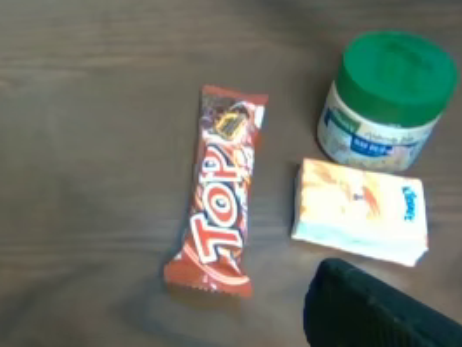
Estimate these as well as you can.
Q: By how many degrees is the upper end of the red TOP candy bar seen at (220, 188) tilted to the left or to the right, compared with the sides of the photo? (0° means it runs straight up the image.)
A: 8° to the right
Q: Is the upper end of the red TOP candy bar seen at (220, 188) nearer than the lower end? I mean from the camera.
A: no
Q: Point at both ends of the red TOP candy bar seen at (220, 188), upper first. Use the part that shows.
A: (233, 89) and (207, 291)
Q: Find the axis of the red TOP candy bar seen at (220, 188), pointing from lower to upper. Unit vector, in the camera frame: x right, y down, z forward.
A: (0.12, -0.84, 0.53)
